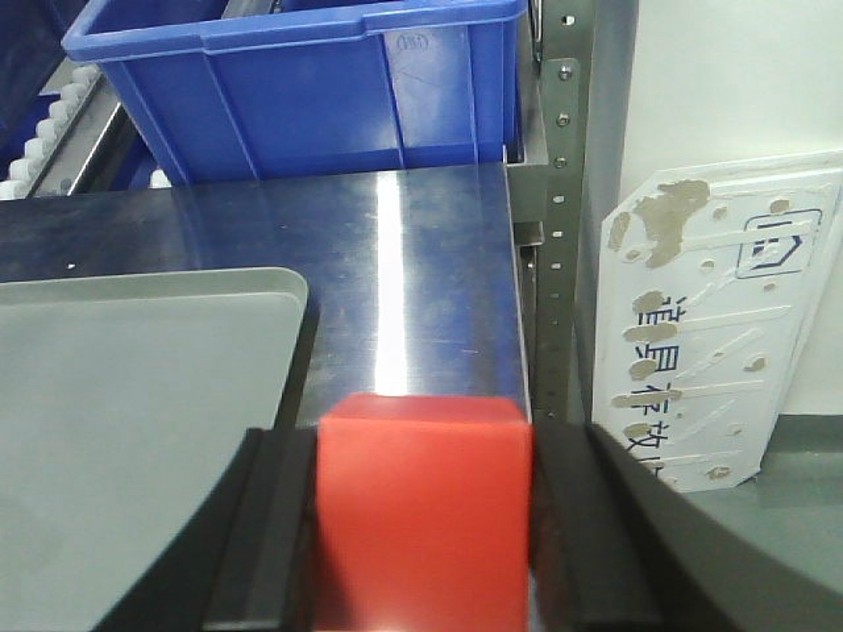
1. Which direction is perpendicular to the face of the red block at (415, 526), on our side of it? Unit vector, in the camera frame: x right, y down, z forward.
[0.02, 0.15, -0.99]
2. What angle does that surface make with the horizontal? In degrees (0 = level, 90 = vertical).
55 degrees
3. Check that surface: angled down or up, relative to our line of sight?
down
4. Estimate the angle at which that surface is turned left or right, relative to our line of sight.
right by 1 degree
